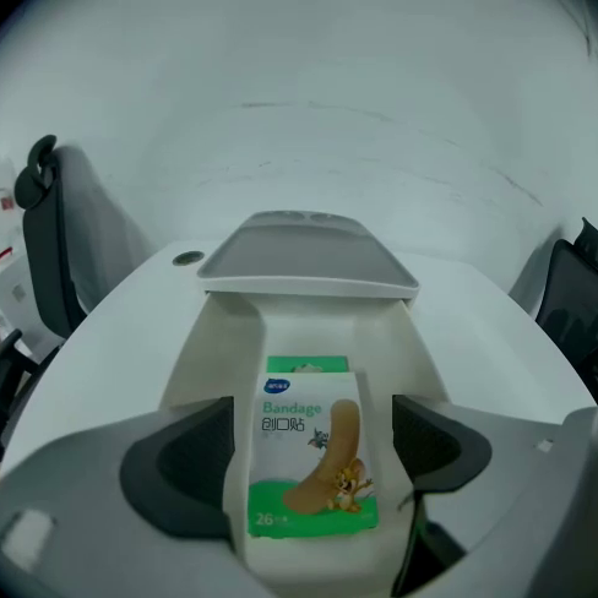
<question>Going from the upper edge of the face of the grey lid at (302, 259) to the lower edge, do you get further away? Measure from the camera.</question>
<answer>no</answer>
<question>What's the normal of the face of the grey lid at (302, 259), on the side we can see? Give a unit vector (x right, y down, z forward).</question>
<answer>[0.03, -0.79, -0.61]</answer>
